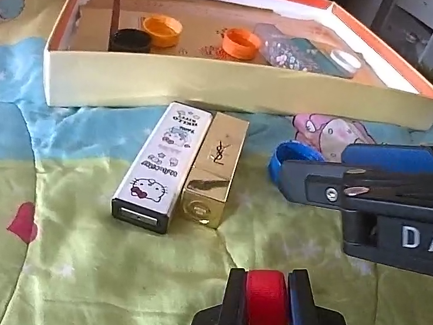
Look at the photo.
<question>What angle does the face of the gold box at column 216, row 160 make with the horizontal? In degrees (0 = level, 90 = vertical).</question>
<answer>4°</answer>
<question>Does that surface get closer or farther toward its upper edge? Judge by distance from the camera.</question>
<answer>Farther</answer>
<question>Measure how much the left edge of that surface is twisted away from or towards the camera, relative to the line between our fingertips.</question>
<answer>13° towards the camera</answer>
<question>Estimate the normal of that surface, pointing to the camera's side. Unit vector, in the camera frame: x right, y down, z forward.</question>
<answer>(0.14, -0.74, -0.66)</answer>
